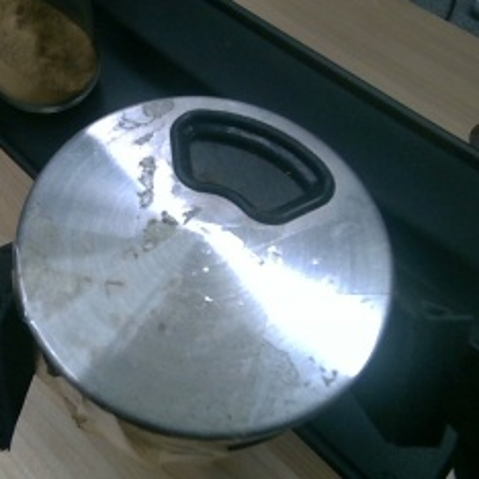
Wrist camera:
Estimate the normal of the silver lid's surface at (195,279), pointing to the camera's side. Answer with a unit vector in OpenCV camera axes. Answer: (0.24, -0.43, -0.87)
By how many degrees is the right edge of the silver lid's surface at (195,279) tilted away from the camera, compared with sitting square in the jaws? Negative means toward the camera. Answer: 1
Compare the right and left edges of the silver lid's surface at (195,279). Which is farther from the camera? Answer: Right
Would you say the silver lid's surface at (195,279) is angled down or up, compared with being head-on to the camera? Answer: Up
